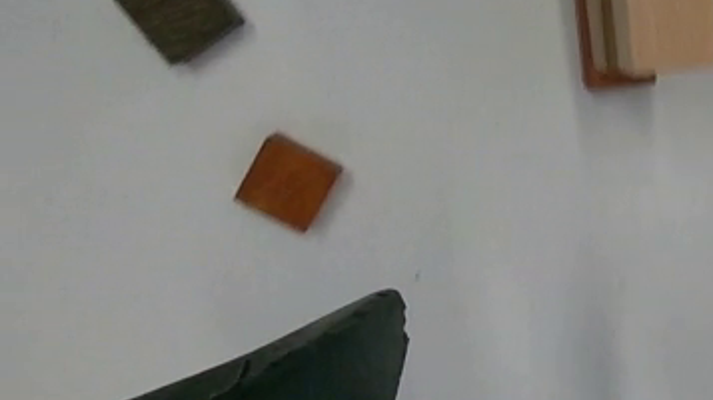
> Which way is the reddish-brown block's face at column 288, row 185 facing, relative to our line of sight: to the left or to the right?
To the left
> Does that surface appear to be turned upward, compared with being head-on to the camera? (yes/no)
No
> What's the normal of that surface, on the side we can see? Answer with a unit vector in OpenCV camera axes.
x=-0.13, y=0.20, z=-0.97
